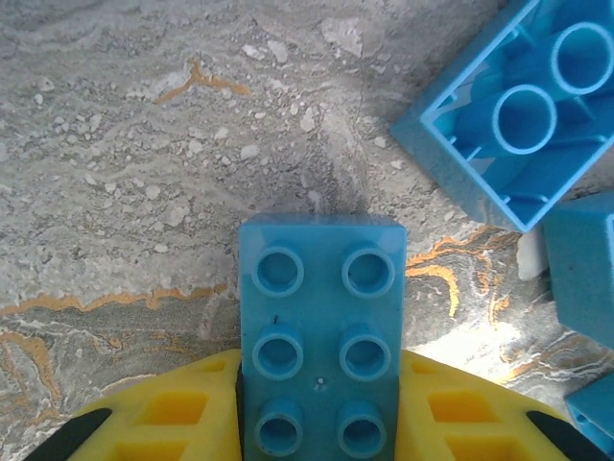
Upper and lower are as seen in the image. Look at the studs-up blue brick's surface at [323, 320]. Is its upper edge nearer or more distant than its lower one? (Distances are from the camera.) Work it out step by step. Normal (right, down, forward): [0.00, 0.12, -0.99]
Result: Nearer.
